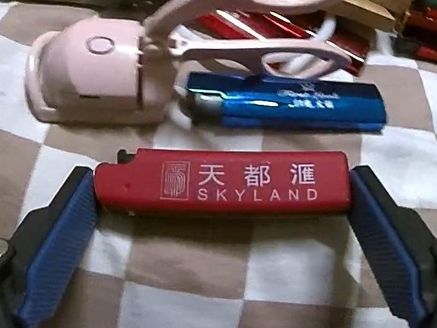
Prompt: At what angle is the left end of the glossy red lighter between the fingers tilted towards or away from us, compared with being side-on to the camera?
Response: 3 degrees away from us

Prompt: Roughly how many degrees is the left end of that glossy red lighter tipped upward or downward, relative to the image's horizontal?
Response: 0 degrees

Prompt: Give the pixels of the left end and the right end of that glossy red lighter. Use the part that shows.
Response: (94, 178) and (350, 180)

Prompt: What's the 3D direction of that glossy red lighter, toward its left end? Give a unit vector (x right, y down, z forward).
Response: x=-1.00, y=-0.01, z=0.07

